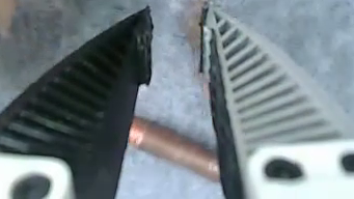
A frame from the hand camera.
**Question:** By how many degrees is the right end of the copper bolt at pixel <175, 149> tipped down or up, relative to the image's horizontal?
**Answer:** 24 degrees down

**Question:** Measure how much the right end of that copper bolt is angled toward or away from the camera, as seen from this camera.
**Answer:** 7 degrees away from the camera

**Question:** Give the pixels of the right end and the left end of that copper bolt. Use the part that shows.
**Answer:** <222, 170> and <130, 128>

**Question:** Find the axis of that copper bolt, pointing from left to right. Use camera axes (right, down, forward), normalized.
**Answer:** x=0.92, y=0.39, z=0.08

